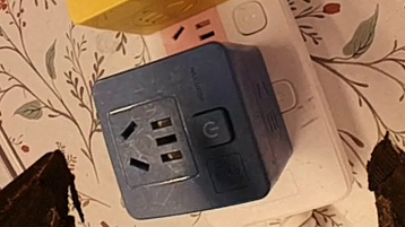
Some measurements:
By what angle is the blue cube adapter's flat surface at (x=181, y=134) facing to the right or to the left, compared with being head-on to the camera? Left by 23°
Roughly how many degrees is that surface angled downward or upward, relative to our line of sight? Down by 11°
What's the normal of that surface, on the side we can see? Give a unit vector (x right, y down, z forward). x=-0.34, y=0.12, z=-0.93
